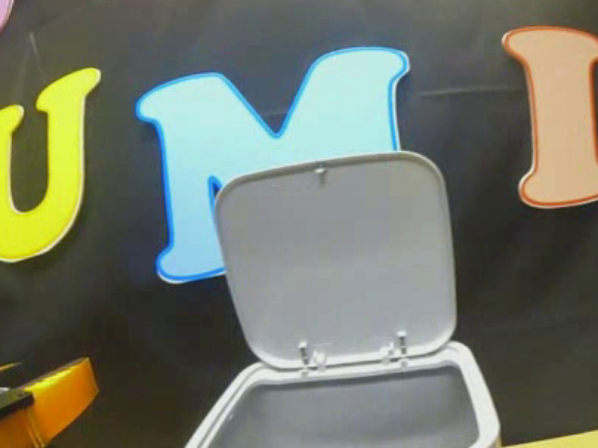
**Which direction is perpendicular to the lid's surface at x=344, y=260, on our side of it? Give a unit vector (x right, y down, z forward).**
x=-0.18, y=0.18, z=-0.97

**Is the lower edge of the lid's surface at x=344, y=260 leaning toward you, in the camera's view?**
No.

